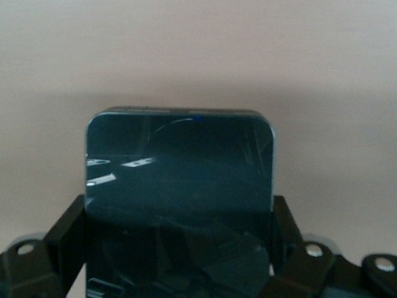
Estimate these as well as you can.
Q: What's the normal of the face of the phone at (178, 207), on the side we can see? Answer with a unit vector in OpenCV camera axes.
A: x=0.01, y=0.24, z=-0.97
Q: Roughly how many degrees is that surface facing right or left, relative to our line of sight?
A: left by 3 deg
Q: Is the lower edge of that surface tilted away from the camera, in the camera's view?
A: yes
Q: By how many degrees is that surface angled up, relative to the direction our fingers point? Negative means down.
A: 4
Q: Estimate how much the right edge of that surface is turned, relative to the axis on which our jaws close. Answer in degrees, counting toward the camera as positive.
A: -1
